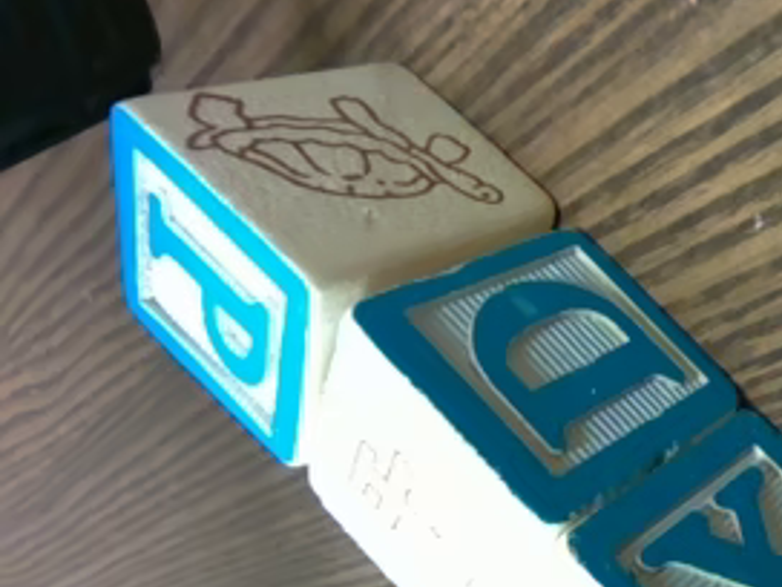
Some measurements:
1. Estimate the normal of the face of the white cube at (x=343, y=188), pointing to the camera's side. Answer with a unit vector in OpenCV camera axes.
x=0.15, y=-0.70, z=-0.70
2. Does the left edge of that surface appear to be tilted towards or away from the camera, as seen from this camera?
Towards
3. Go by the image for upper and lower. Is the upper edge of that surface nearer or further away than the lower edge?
Further away
